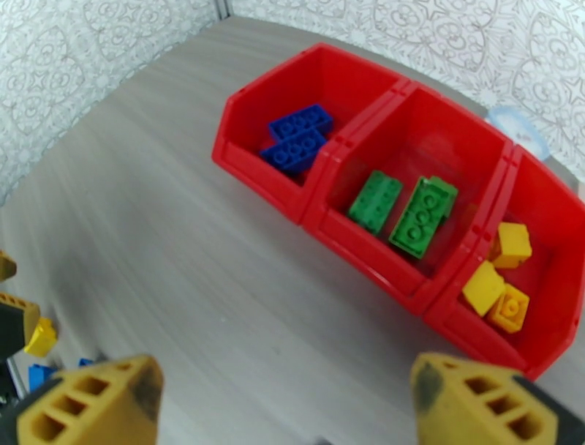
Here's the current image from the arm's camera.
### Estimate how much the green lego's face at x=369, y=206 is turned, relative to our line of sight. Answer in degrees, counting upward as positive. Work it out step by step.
Normal (right, down, forward): x=-0.06, y=-0.44, z=-0.90
Result: 29

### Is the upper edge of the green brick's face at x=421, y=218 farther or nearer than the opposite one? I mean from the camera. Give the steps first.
Normal (right, down, forward): x=-0.23, y=-0.33, z=-0.92
Result: Farther

